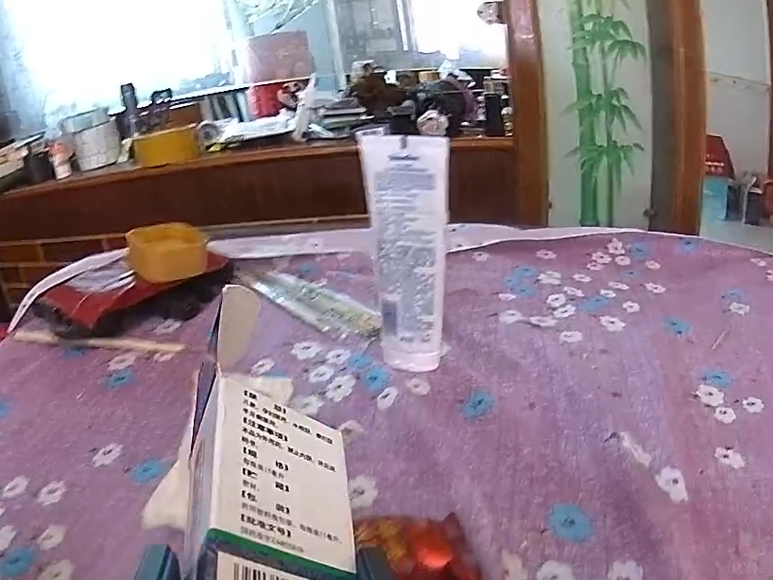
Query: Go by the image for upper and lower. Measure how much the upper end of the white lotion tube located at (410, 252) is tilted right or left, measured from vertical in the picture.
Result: left by 1°
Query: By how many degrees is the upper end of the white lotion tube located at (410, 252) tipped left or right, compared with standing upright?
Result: right by 2°
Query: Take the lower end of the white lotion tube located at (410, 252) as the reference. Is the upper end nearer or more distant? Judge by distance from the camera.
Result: nearer
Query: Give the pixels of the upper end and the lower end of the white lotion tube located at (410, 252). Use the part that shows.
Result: (407, 134) and (410, 371)
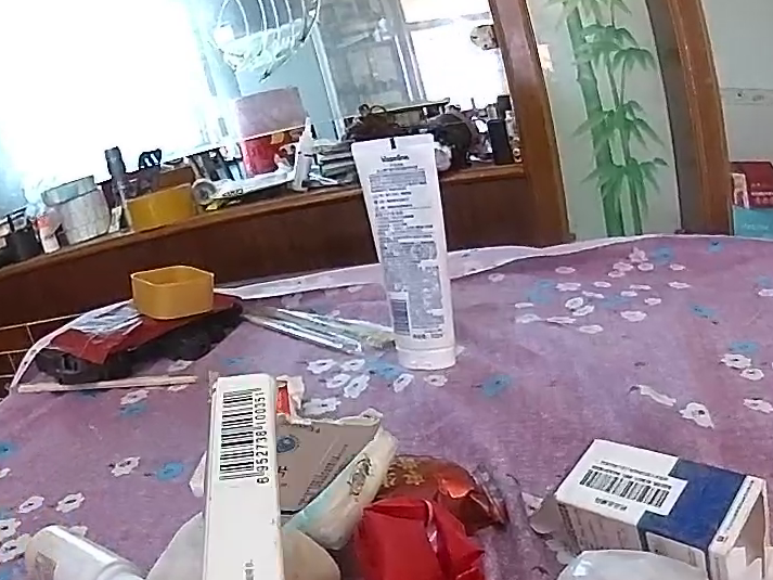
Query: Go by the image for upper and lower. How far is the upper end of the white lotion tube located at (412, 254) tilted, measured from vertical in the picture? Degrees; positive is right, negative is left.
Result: -9
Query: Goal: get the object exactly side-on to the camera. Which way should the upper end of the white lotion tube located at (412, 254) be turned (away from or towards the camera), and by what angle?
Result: turn it away from the camera by 5°
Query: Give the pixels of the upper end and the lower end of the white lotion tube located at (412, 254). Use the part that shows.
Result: (392, 137) and (428, 372)
